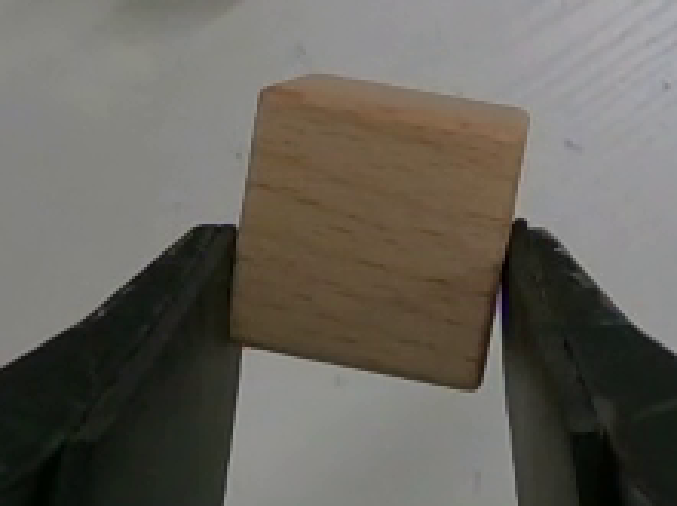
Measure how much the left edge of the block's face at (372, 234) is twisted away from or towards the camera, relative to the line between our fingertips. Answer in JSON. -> {"direction": "away", "degrees": 7}
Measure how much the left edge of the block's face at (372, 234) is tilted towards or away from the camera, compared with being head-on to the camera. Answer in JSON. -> {"direction": "away", "degrees": 9}
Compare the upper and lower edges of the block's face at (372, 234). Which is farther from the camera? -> lower
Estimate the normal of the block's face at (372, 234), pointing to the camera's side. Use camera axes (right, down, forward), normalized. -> x=-0.18, y=0.21, z=-0.96
